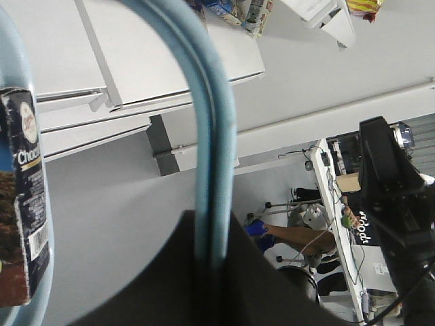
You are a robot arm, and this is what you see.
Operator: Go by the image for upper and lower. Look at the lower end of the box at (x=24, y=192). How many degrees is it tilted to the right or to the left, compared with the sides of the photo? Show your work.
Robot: Ends: lower (x=29, y=302); upper (x=20, y=88)
Result: right by 3°
